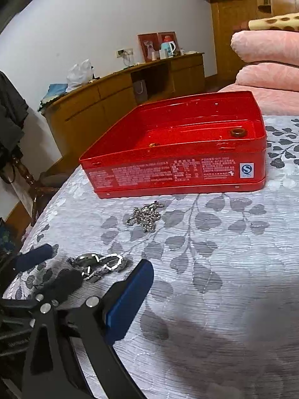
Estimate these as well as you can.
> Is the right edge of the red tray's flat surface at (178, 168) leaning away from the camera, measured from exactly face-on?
nope
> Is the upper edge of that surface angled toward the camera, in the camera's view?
yep
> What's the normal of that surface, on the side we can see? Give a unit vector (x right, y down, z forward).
[-0.31, 0.69, -0.66]
